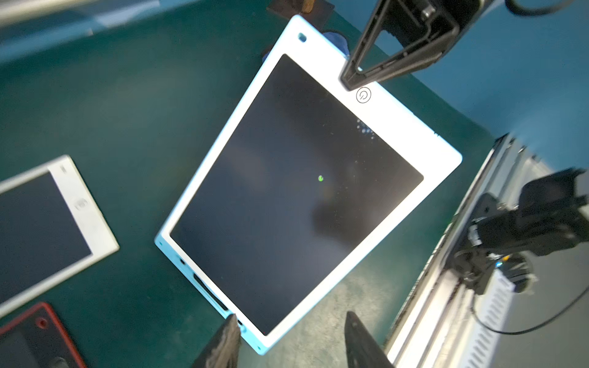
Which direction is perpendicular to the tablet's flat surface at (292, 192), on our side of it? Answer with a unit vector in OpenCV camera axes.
x=-0.24, y=0.14, z=-0.96

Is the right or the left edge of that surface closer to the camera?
Right.

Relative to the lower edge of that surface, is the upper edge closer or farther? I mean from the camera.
Closer.

